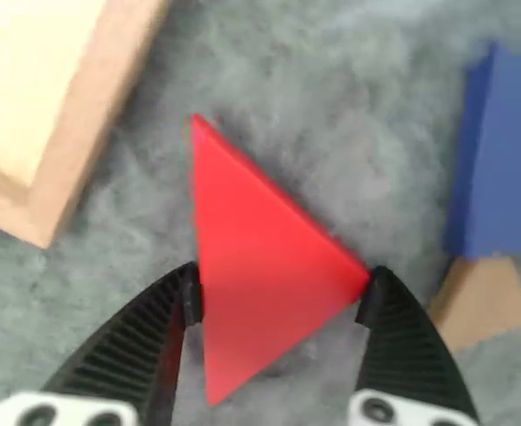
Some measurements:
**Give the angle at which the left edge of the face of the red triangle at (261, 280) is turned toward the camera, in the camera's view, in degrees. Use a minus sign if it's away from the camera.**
4

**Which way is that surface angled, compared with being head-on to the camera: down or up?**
down

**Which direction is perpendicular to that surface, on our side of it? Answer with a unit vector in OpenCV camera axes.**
(0.05, 0.47, -0.88)

